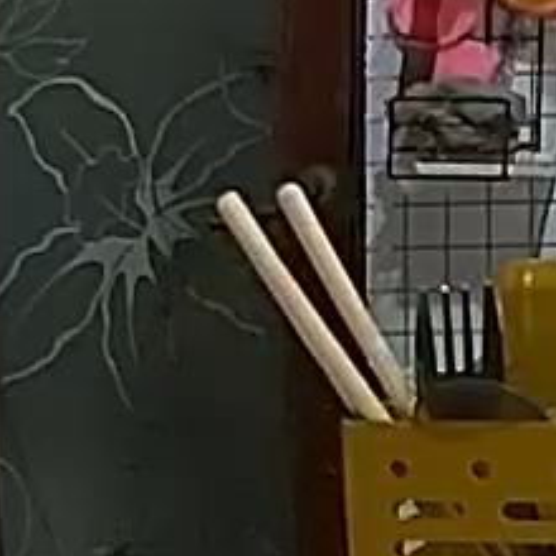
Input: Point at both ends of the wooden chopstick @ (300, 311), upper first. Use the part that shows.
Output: (219, 193) and (382, 429)
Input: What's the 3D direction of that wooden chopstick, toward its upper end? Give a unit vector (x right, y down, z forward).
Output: x=-0.57, y=-0.81, z=-0.10
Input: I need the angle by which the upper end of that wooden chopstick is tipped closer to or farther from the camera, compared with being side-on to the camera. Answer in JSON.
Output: {"direction": "closer", "degrees": 7}
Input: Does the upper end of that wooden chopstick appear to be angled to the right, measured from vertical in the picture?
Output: no
